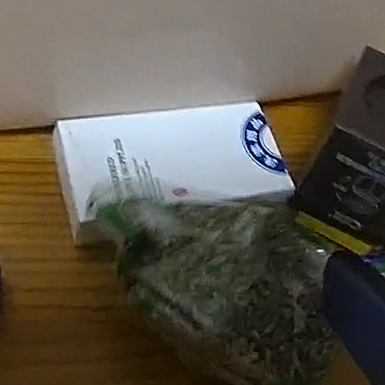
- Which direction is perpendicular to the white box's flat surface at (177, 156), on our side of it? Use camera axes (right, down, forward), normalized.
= x=0.20, y=-0.49, z=-0.85
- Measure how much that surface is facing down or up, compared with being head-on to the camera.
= up by 33°
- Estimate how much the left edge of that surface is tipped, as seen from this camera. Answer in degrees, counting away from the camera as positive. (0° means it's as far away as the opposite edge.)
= -13
